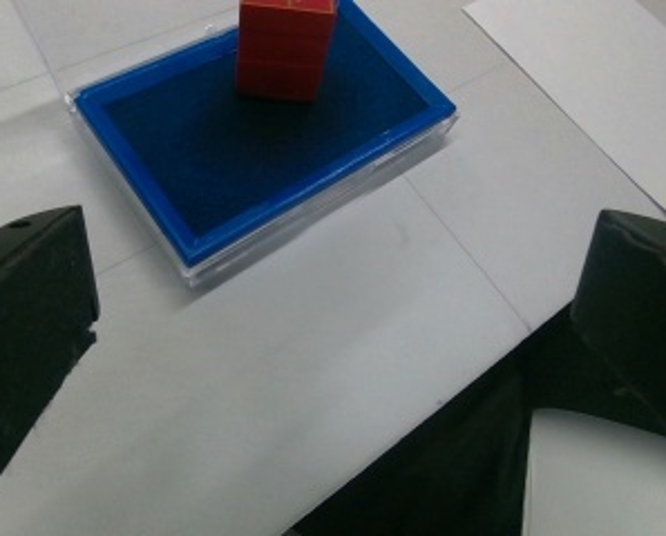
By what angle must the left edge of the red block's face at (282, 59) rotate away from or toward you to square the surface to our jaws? Turn it 1 deg away from me
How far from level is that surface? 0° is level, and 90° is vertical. 89 deg
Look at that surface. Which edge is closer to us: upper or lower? Upper
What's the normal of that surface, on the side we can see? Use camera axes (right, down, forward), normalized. [0.04, 0.92, -0.40]
